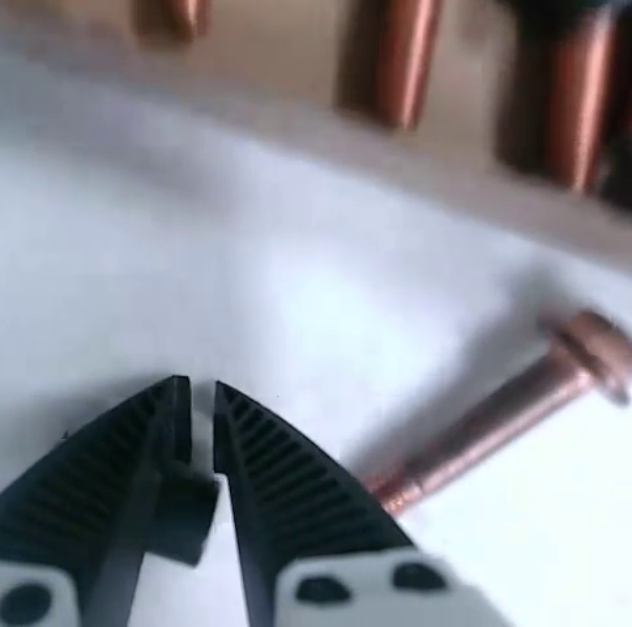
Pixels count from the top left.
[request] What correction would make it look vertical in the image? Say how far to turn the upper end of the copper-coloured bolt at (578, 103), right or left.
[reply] Turn it 8° left.
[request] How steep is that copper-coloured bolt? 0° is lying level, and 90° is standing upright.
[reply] 9°.
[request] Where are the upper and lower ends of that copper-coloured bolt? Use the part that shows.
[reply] (592, 8) and (565, 192)
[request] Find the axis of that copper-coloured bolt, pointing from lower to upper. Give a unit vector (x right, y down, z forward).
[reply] (0.04, -0.95, -0.31)
